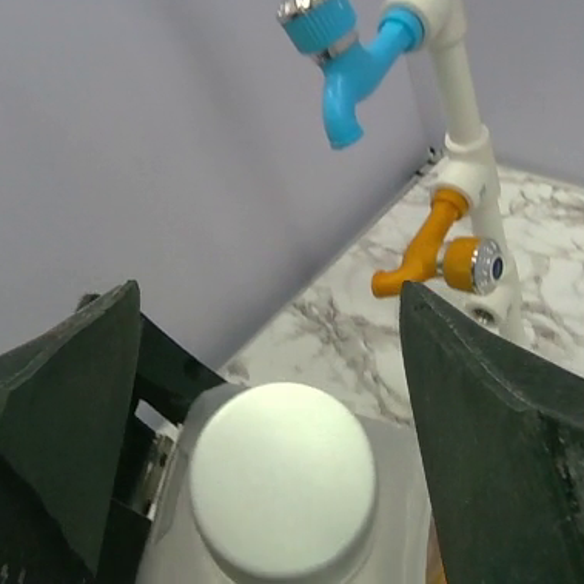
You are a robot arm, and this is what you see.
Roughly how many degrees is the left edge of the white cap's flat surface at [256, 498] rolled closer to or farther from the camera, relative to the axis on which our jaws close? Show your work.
Normal (right, down, forward): x=-0.08, y=-0.56, z=-0.82
Line between the fingertips: x=1.00, y=-0.01, z=-0.01
Result: farther by 4 degrees
